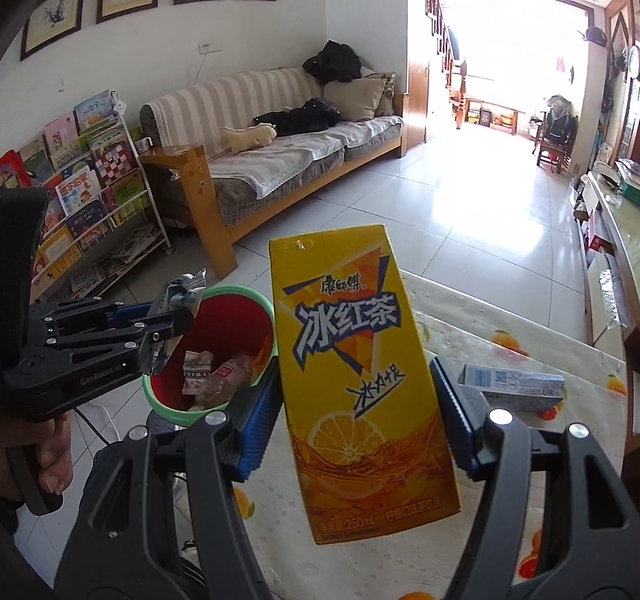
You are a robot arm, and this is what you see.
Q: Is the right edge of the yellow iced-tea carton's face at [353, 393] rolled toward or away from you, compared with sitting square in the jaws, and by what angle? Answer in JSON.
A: {"direction": "none", "degrees": 0}
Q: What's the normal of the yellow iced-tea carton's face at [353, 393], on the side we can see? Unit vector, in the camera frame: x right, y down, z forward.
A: x=-0.12, y=-0.42, z=-0.90
